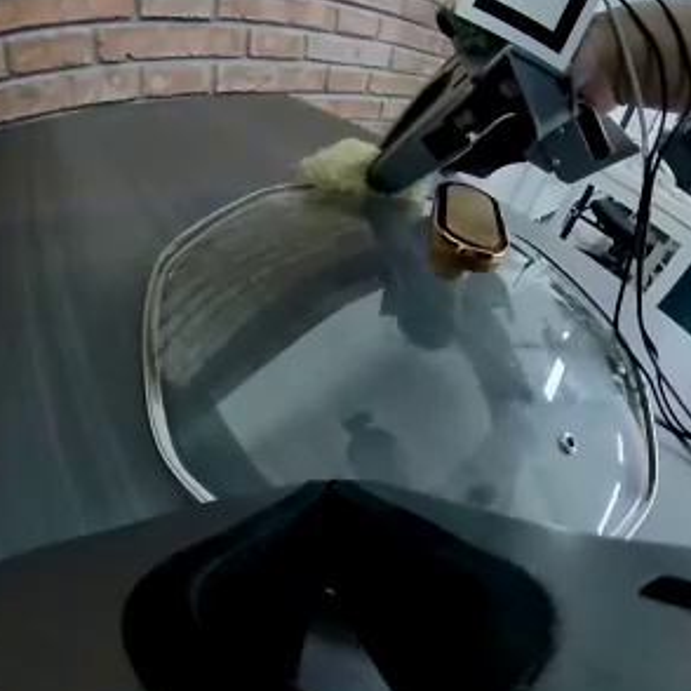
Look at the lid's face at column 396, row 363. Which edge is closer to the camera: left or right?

left

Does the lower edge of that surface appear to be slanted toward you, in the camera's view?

yes

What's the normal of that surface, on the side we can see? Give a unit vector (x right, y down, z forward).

[0.19, -0.62, -0.76]

